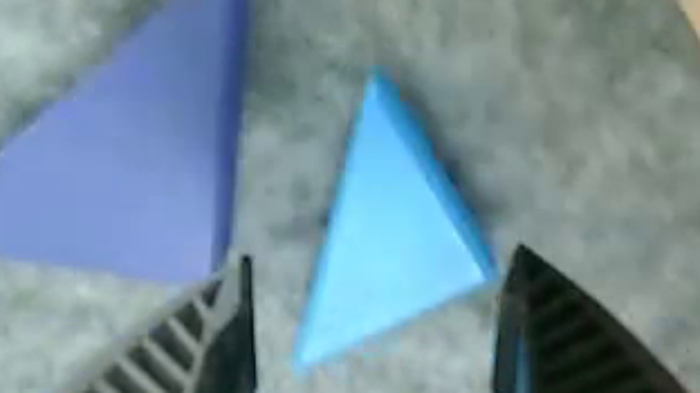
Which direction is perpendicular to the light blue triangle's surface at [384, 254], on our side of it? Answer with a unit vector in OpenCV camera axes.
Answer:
[-0.10, 0.39, -0.92]
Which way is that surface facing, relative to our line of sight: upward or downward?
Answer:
down
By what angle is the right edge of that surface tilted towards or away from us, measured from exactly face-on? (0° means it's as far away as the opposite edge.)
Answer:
4° towards
